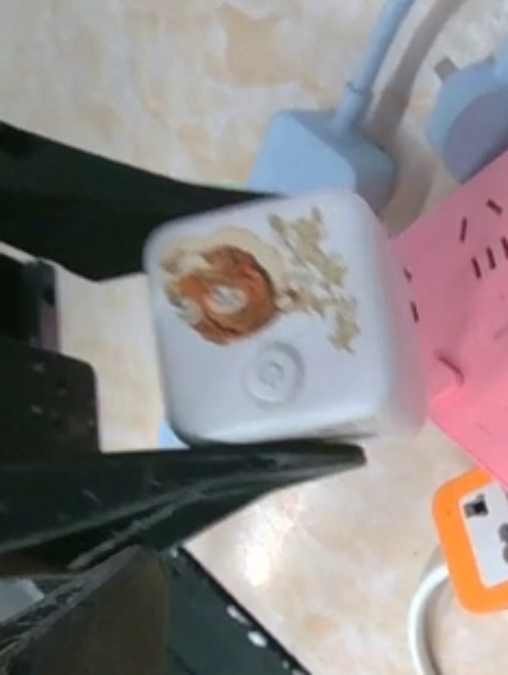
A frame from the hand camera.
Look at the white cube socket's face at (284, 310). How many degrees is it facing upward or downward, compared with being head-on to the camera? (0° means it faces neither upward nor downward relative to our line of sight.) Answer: Upward by 13°.
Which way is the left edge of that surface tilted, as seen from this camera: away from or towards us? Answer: Away from us.
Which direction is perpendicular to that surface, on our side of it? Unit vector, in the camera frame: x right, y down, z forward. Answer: [-0.29, -0.19, -0.94]
